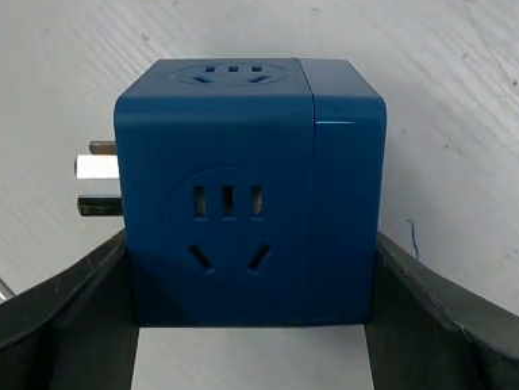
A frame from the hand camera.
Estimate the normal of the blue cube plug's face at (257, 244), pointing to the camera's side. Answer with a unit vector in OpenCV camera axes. x=-0.01, y=0.39, z=-0.92
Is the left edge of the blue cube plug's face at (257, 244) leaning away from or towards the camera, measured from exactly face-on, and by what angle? 1° away
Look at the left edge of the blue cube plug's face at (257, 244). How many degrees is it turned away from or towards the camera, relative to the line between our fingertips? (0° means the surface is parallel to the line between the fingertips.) 1° away
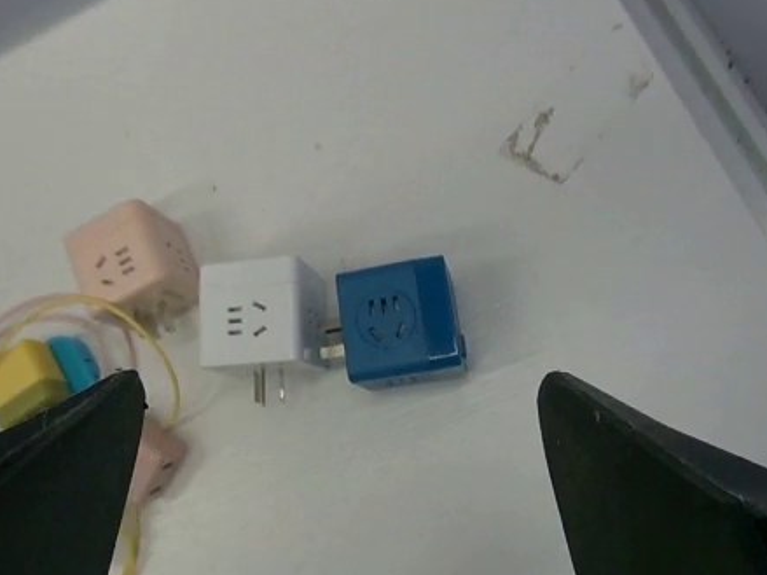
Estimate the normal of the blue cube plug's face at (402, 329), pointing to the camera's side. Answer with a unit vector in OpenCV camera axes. x=-0.16, y=-0.17, z=-0.97
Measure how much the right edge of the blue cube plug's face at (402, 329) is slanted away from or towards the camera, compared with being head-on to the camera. 8° towards
